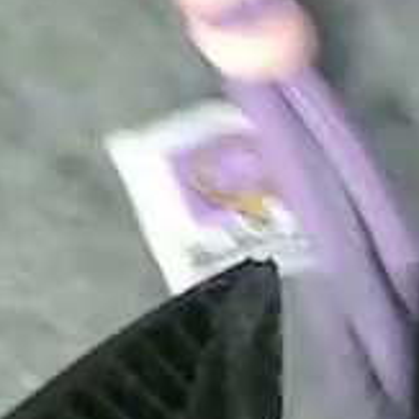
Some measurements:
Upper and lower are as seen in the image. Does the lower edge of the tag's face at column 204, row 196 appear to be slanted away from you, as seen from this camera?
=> Yes
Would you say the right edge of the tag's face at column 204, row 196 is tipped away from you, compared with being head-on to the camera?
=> No
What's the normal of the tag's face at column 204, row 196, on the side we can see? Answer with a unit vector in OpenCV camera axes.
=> [-0.19, 0.45, -0.87]
